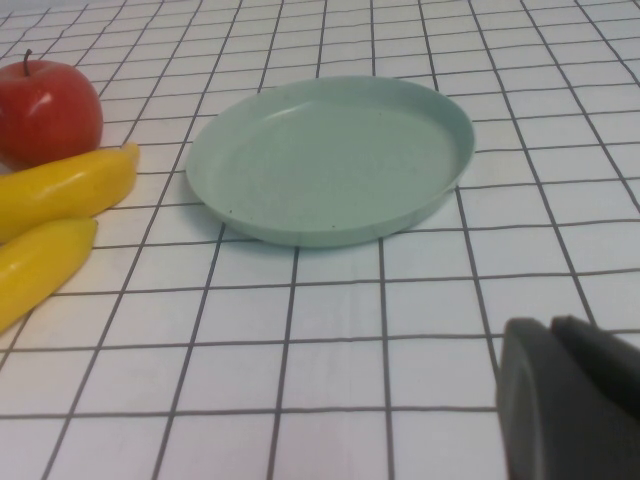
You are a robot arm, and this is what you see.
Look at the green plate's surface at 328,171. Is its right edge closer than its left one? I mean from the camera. yep
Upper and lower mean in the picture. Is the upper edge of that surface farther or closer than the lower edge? farther
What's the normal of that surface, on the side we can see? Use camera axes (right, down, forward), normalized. (-0.10, -0.77, -0.64)
